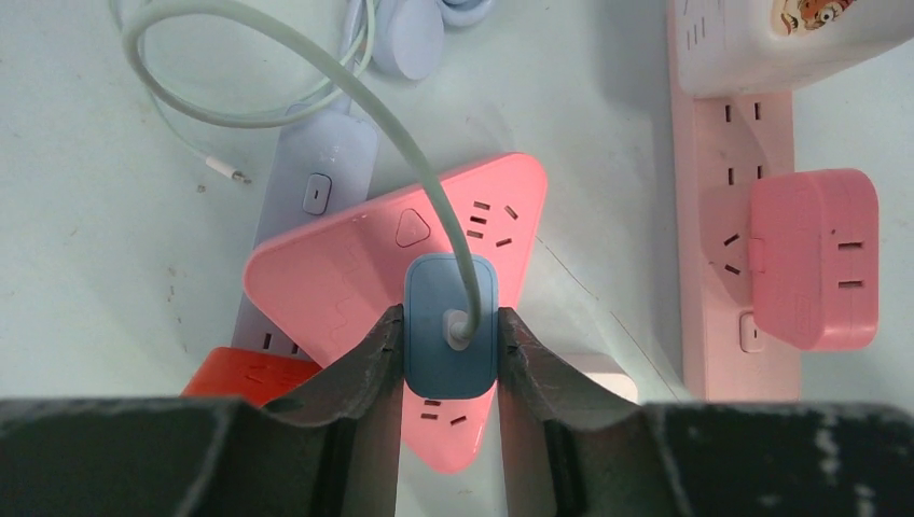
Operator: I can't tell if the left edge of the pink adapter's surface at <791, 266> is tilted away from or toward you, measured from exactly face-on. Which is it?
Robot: Away.
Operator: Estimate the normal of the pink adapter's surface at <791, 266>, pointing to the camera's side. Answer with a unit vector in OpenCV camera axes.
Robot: (-0.98, 0.06, 0.17)
